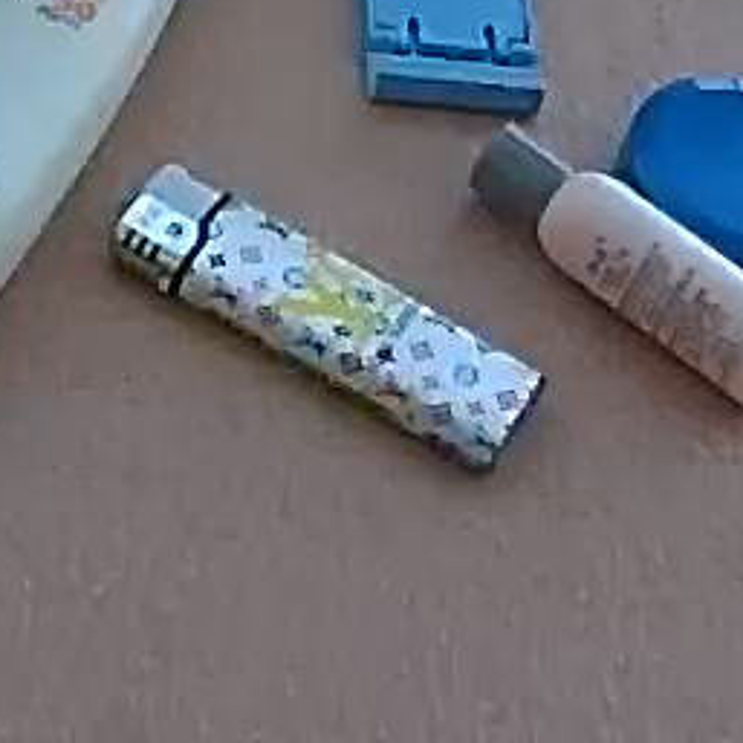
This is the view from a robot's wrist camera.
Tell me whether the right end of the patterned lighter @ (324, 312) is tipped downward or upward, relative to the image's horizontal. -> downward
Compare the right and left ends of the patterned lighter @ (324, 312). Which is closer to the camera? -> the right end
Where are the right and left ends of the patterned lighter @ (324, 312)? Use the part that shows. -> (521, 424) and (128, 202)
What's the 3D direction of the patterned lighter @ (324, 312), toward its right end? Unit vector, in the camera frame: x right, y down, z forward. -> x=0.86, y=0.49, z=-0.13
